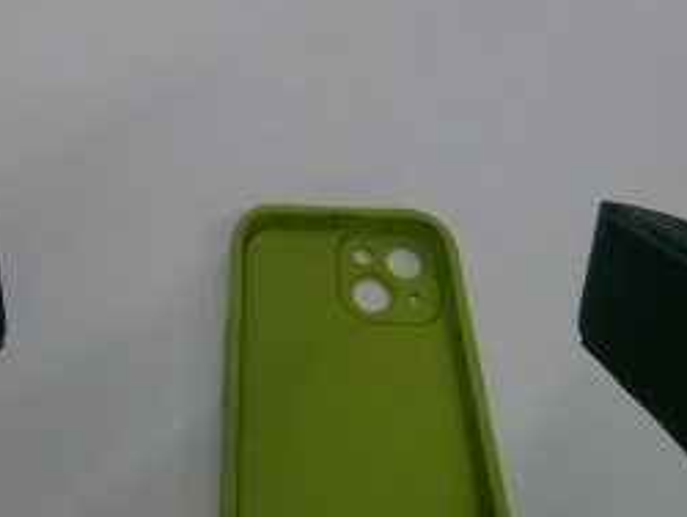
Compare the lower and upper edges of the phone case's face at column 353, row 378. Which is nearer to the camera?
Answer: Lower
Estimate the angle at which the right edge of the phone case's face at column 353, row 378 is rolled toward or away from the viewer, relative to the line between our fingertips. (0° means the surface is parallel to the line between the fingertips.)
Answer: 2 deg away
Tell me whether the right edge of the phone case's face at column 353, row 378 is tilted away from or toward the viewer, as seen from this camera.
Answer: Away
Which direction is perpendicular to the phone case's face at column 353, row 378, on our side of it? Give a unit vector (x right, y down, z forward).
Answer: [0.19, -0.49, -0.85]
